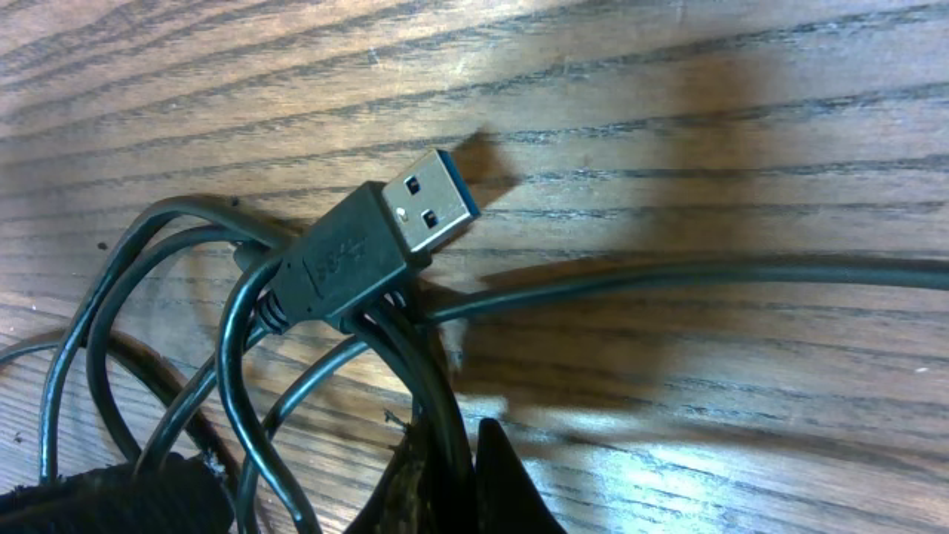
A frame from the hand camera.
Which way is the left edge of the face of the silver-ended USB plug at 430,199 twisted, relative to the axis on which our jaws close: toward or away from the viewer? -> Away from the viewer.
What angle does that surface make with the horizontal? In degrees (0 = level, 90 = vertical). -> 16°.
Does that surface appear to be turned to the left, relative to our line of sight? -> Yep.
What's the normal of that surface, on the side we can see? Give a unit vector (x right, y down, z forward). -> (-0.23, 0.05, -0.97)
